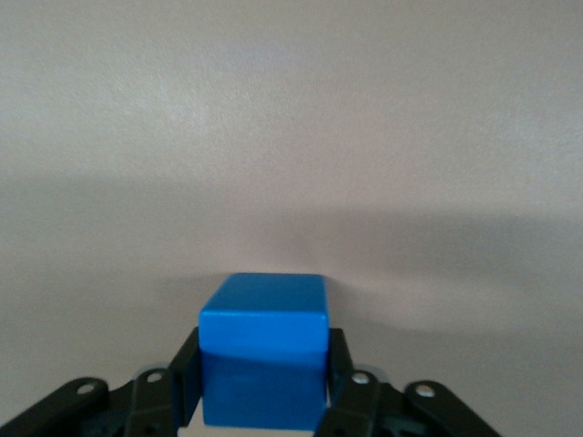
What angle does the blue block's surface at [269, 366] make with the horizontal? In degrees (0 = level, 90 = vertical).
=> 3°
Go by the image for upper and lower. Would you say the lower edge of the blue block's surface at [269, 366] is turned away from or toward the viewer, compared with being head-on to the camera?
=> away
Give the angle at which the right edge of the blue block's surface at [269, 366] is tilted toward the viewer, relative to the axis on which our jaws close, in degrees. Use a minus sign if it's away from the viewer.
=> 3
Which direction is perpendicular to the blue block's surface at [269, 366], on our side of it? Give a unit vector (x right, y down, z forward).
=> (-0.05, 0.09, -0.99)
